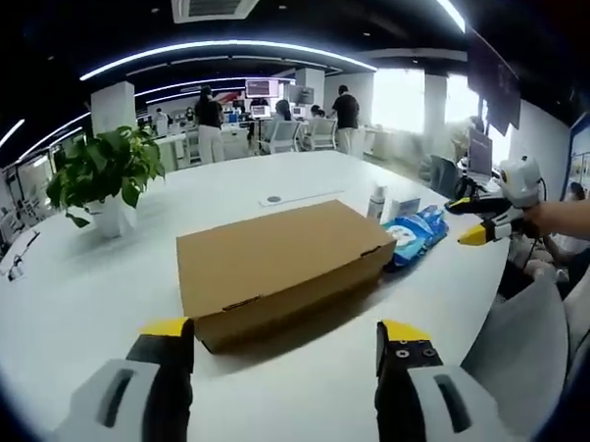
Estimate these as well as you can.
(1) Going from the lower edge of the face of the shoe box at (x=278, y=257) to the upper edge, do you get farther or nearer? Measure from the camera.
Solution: Farther.
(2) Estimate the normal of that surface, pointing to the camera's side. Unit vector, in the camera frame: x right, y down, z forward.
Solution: (0.02, -0.86, -0.51)
